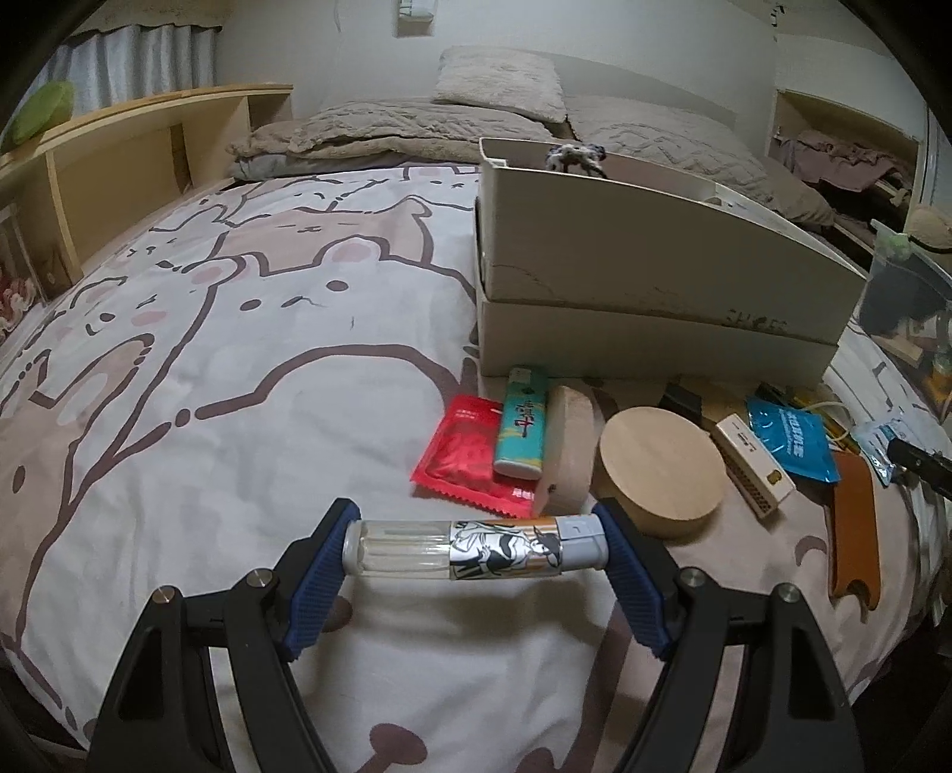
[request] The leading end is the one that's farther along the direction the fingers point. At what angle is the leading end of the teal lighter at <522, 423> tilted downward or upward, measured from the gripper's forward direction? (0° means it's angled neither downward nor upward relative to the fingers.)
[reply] 25 degrees up
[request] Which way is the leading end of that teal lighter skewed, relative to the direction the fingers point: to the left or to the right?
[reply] right
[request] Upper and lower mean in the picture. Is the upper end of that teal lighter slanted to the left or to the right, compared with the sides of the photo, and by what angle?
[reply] 6 degrees right
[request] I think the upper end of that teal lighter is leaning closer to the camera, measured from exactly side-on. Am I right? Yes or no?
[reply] no
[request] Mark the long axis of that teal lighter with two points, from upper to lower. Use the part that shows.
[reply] <528, 367> and <516, 478>
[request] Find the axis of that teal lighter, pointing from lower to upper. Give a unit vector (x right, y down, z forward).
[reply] x=0.16, y=-0.59, z=0.79
